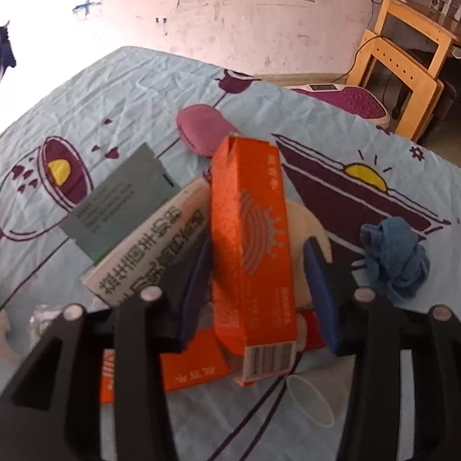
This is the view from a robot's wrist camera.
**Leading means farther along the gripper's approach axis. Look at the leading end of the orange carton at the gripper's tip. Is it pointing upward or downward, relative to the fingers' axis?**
upward

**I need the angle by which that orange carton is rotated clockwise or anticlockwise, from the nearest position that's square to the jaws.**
5° anticlockwise

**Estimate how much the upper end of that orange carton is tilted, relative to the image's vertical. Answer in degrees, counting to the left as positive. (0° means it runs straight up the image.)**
4

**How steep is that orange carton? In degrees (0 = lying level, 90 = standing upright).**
12°

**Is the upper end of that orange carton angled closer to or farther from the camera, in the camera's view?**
farther from the camera

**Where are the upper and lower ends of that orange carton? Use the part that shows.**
(245, 135) and (261, 381)

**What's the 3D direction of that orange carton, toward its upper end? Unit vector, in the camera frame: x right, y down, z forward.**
x=-0.03, y=-0.96, z=0.27

